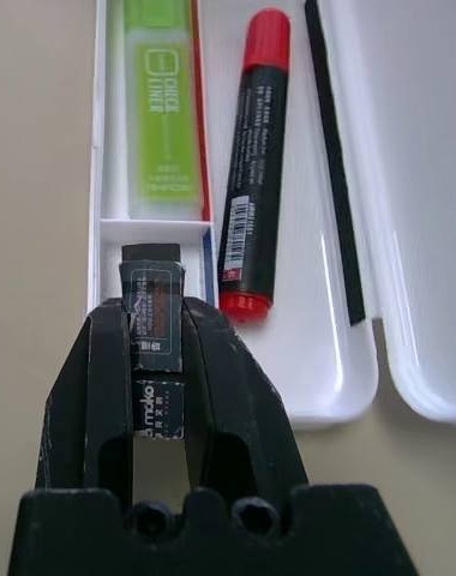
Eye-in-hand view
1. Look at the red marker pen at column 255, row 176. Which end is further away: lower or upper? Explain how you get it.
Ends: upper column 270, row 9; lower column 242, row 321
Axis, lower to upper (right, down, forward): [0.10, -0.94, 0.33]
Result: upper
